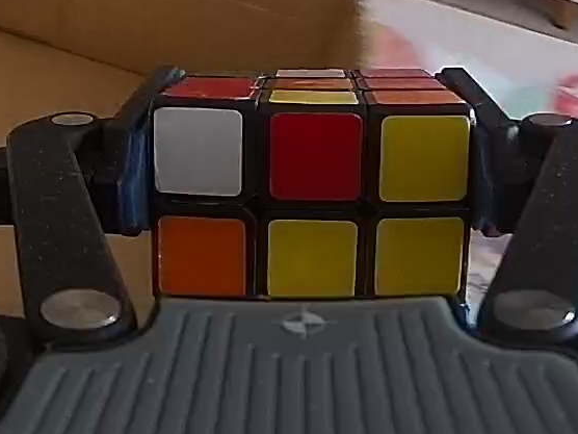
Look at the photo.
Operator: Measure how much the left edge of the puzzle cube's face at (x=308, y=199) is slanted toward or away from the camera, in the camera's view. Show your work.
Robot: Normal (right, down, forward): [-0.04, 0.42, -0.91]
Result: away by 1 deg
